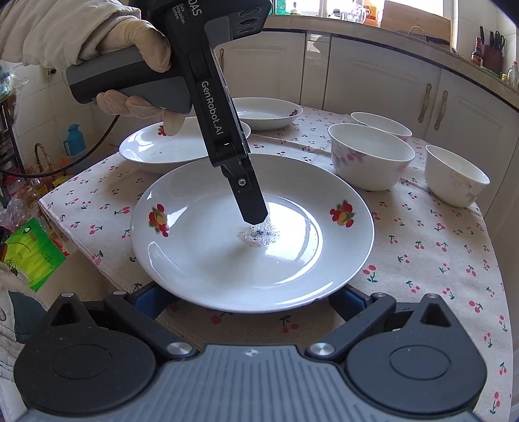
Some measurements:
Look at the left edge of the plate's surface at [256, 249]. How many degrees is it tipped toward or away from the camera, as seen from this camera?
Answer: Toward by 1 degree.
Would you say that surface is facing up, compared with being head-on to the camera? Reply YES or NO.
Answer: YES
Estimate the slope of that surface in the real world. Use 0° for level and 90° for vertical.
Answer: 2 degrees.
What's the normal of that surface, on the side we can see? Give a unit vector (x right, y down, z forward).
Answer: (0.02, -0.78, -0.62)
